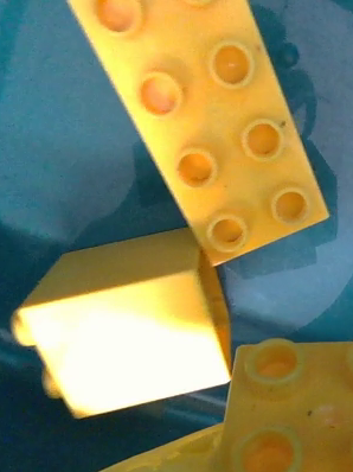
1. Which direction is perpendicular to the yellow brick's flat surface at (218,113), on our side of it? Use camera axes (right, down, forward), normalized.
x=-0.05, y=0.32, z=-0.95
